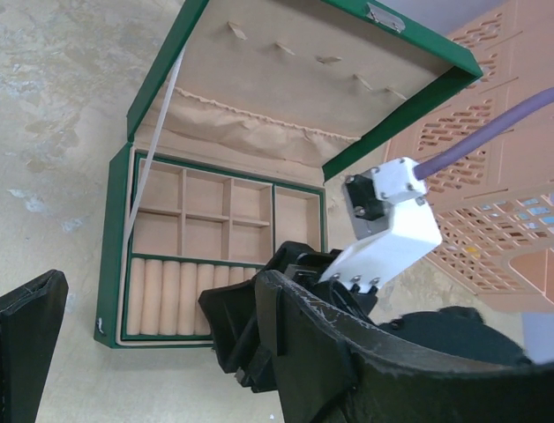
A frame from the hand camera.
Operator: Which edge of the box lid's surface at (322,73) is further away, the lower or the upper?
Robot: lower
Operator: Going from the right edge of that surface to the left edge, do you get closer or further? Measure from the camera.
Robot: closer
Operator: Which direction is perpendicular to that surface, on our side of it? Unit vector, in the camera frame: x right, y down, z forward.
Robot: [0.18, 0.90, -0.41]
